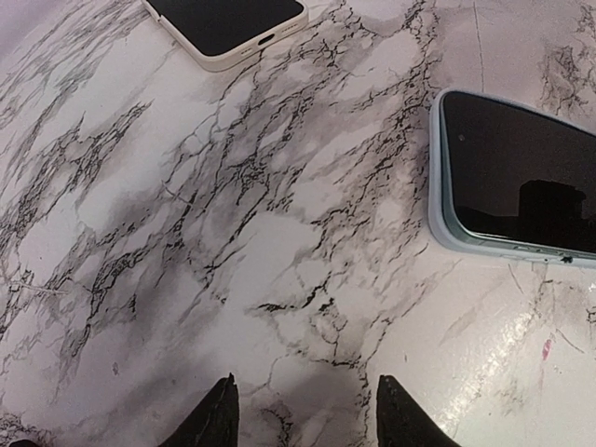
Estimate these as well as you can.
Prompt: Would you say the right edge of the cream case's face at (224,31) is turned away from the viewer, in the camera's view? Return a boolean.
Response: False

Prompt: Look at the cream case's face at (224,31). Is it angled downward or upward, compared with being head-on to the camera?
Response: Upward

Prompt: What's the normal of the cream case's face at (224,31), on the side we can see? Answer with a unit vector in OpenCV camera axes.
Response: x=-0.10, y=-0.30, z=-0.95

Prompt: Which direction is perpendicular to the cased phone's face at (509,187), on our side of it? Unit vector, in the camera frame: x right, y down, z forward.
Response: x=-0.06, y=-0.31, z=-0.95

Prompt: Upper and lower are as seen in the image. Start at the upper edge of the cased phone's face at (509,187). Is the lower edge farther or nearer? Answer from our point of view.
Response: Nearer

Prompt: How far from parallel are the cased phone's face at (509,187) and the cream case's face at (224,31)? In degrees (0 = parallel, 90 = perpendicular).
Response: 2 degrees

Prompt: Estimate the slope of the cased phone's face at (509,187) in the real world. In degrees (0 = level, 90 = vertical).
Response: 3 degrees

